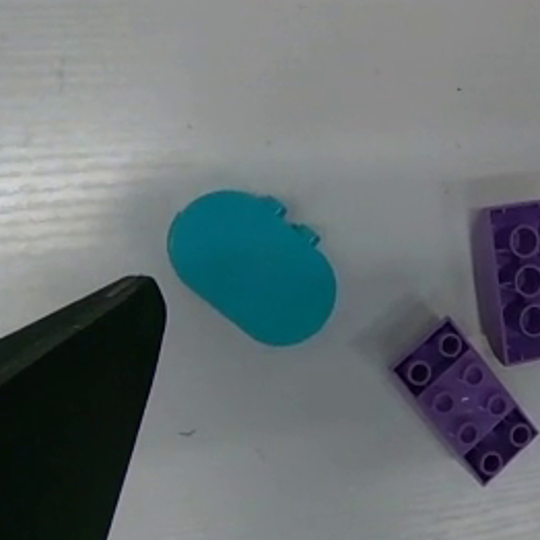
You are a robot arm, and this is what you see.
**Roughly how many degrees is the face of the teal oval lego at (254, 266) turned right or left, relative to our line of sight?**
8 deg right

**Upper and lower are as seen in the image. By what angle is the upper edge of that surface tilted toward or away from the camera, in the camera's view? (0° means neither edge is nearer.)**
4 deg toward

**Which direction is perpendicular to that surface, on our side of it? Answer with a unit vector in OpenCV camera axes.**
x=0.16, y=0.07, z=-0.99

